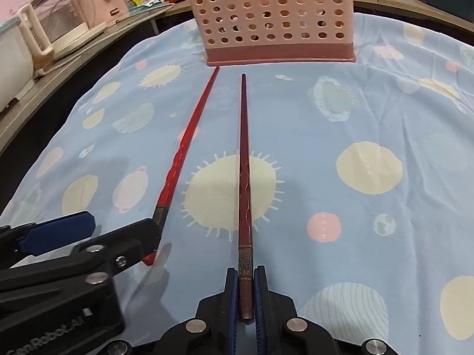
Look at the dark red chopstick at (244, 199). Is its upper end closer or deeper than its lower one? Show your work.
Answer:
Ends: upper (243, 74); lower (246, 324)
Axis, lower to upper (right, down, forward): (0.01, -0.74, 0.67)
Result: Deeper.
